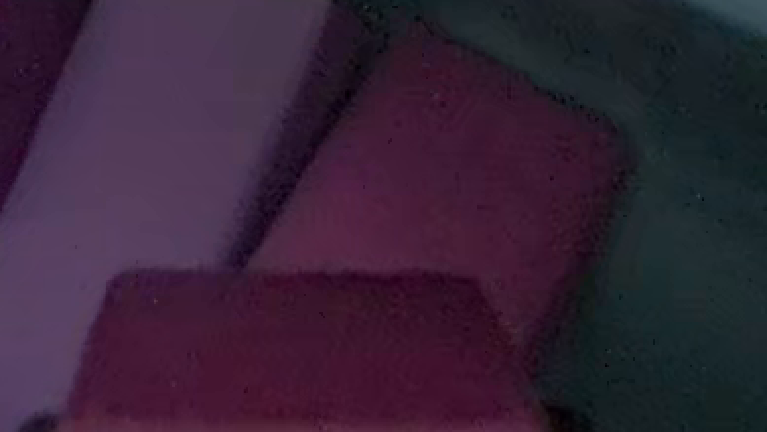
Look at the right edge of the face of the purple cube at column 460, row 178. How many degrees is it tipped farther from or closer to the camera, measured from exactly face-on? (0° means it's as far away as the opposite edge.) 4 degrees closer
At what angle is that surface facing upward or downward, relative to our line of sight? 7 degrees up
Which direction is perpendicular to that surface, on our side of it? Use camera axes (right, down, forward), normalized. x=-0.12, y=-0.10, z=-0.99
